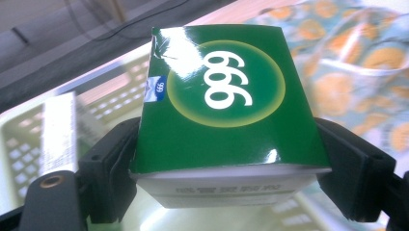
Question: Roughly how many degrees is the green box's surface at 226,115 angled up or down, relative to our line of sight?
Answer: 30 degrees up

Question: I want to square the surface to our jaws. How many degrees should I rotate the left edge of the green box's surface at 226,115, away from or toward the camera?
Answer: turn it 1 degree toward the camera

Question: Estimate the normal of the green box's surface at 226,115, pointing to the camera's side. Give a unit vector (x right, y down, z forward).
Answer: x=-0.02, y=-0.49, z=-0.87

